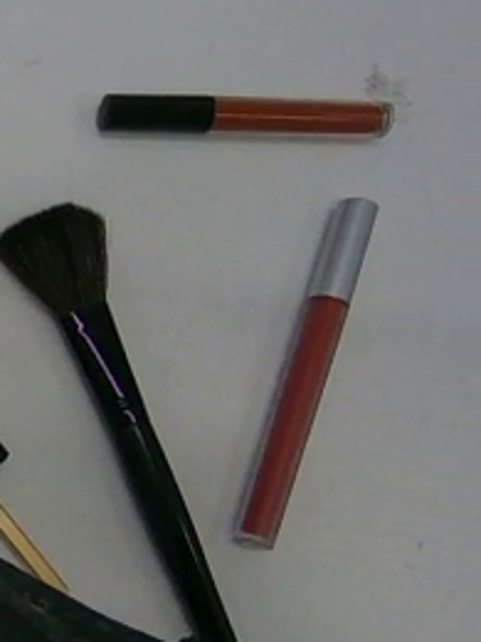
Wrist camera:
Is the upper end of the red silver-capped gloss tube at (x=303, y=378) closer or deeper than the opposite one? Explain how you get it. Ends: upper (x=360, y=198); lower (x=249, y=546)
Axis, lower to upper (right, down, forward): (0.23, -0.88, 0.42)
Result: deeper
